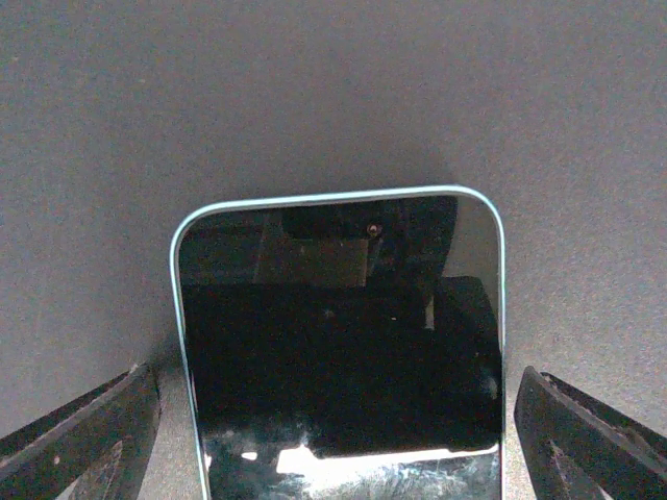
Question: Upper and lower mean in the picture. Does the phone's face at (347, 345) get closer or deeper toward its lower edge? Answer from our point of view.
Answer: Deeper.

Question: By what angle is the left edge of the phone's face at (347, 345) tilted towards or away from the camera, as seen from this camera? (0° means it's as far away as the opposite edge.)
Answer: 7° towards.

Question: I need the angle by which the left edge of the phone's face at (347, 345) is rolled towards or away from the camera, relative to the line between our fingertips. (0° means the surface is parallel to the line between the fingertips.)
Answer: 5° towards.

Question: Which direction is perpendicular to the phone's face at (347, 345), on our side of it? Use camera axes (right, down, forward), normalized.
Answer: [0.08, 0.13, -0.99]

